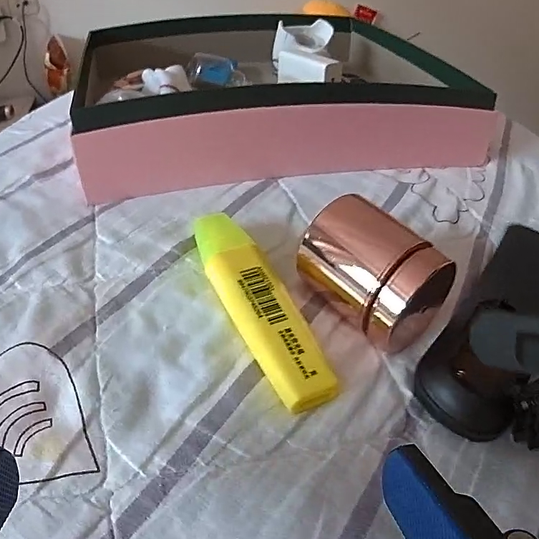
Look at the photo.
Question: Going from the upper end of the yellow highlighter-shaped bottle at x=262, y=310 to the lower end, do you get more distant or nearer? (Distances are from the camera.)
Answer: Nearer

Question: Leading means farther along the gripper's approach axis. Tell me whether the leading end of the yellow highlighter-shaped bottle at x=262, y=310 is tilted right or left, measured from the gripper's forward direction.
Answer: Left

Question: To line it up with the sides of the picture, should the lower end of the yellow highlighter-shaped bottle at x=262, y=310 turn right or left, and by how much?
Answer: Turn it 29° left

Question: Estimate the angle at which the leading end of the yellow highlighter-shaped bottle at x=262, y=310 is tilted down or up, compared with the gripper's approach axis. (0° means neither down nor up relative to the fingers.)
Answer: 37° up

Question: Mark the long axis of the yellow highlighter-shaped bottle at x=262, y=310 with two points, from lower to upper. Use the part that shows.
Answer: x=314, y=408 and x=207, y=213

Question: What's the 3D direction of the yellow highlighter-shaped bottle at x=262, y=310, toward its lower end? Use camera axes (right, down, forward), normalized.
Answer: [0.42, 0.68, -0.60]

